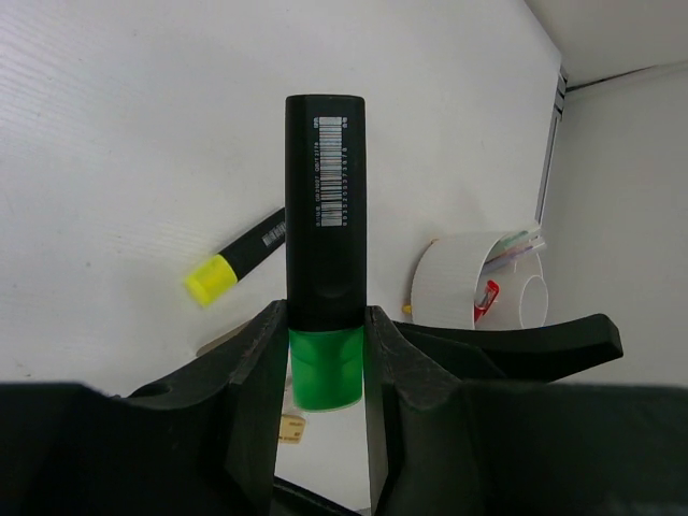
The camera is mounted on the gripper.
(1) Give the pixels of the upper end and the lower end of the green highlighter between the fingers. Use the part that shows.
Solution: (324, 95) and (328, 410)
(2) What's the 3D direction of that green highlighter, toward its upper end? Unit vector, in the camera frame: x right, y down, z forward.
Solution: [0.00, -0.97, -0.23]
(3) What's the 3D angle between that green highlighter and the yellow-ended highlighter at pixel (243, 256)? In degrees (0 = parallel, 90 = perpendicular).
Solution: 64°
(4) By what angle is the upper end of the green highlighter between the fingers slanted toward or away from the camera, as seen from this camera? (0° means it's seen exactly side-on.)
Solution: toward the camera by 15°
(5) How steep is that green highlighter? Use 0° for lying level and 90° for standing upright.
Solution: 7°
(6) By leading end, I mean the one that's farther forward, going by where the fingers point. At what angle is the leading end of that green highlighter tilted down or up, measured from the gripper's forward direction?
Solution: up by 54°
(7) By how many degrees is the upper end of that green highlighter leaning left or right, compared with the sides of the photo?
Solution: left by 1°
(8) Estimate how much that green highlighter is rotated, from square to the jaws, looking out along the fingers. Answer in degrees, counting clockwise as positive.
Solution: -1
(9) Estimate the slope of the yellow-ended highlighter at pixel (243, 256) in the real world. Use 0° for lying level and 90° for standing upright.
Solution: 2°
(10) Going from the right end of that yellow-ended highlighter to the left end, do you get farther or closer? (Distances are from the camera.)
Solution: closer
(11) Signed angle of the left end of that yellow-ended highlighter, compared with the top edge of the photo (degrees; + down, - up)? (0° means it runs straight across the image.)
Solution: 38
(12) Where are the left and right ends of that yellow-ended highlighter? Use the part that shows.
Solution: (192, 296) and (291, 218)
